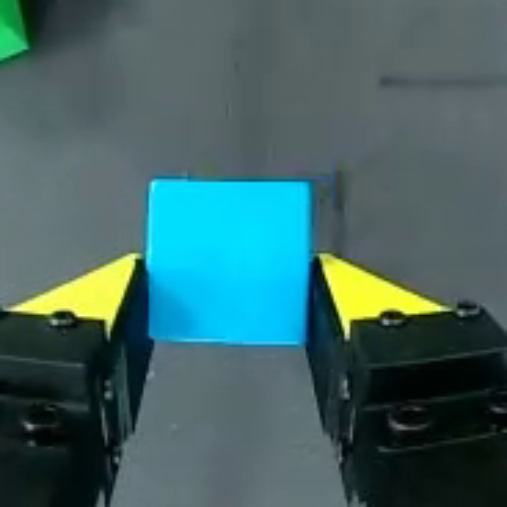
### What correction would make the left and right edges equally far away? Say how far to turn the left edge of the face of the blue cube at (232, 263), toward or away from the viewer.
Turn it toward the viewer by 5 degrees.

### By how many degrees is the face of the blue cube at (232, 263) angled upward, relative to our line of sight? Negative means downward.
-3

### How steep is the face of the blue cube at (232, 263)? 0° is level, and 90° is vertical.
2 degrees.

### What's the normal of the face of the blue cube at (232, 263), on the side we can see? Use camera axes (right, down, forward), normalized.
(-0.05, 0.04, -1.00)

